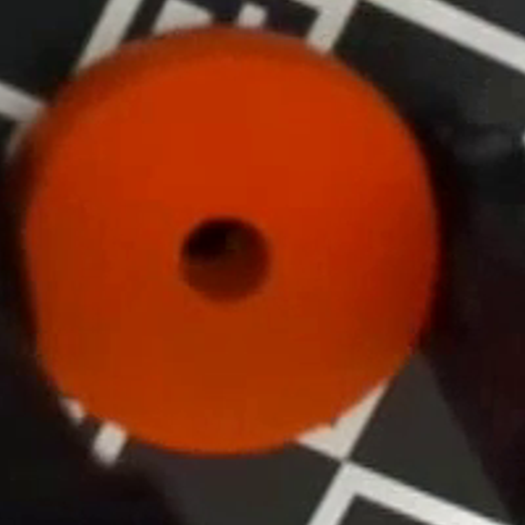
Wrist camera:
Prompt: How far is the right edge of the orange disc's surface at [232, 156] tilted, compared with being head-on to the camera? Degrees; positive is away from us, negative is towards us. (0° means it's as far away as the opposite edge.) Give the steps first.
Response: Normal (right, down, forward): [0.30, 0.27, -0.92]
Result: 17

